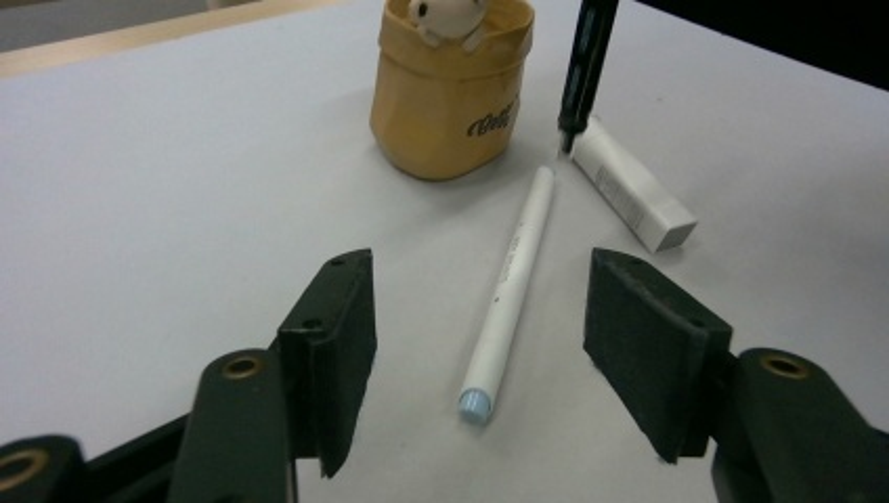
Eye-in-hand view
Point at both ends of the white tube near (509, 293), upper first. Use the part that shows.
(547, 167) and (471, 422)
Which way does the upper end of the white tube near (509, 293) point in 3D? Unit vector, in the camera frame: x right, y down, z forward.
(0.32, -0.69, 0.65)
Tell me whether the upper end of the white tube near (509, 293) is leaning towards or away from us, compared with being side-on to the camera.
Away from us.
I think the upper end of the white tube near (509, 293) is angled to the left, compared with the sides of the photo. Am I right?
No.
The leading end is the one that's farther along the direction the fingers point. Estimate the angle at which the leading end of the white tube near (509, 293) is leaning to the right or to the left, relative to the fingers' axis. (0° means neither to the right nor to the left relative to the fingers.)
20 deg to the right.
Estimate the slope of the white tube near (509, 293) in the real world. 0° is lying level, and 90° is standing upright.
0 deg.
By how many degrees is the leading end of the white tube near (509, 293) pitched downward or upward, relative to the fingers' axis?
28 deg upward.
